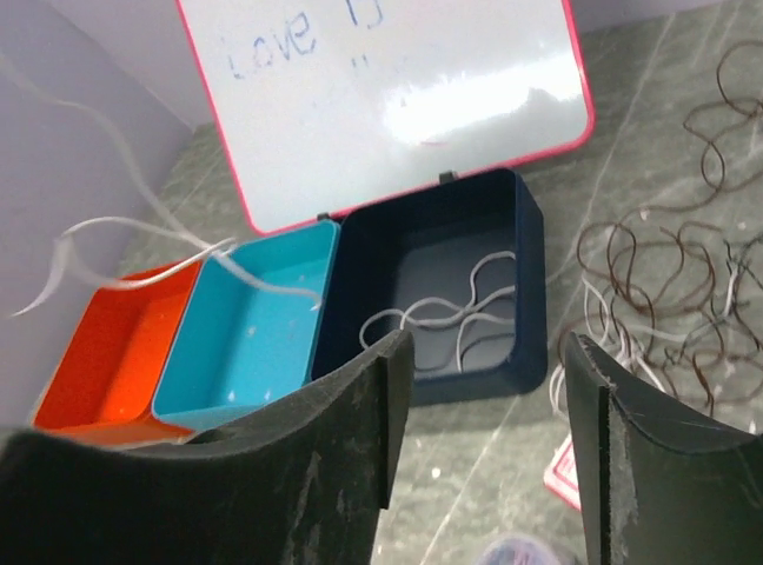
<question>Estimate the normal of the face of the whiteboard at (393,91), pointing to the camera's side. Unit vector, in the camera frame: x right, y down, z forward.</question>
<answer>[-0.56, 0.23, -0.80]</answer>
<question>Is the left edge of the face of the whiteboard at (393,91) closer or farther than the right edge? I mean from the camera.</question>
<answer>Farther.</answer>
